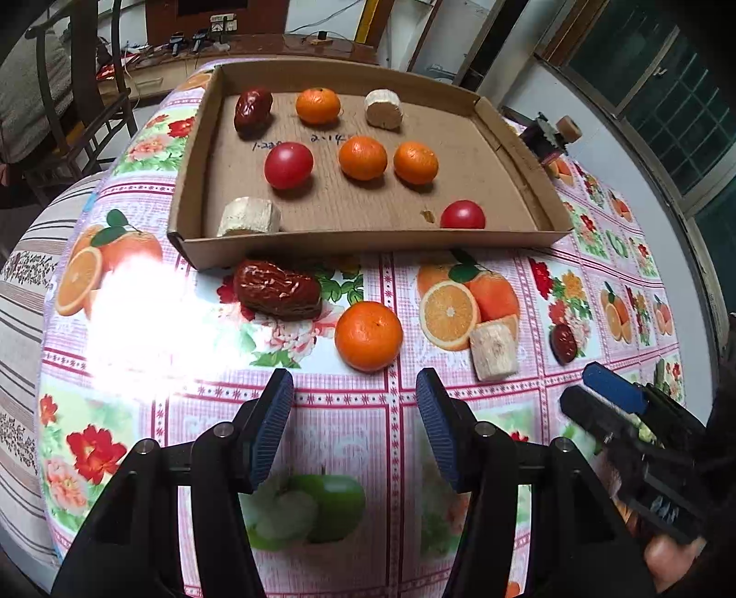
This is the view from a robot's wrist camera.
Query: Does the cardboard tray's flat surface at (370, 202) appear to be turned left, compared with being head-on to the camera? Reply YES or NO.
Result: NO
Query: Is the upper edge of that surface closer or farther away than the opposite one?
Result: farther away
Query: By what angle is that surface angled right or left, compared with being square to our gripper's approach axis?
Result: right by 16 degrees
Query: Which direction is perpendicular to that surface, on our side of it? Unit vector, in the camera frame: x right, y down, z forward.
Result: (0.28, -0.34, -0.90)
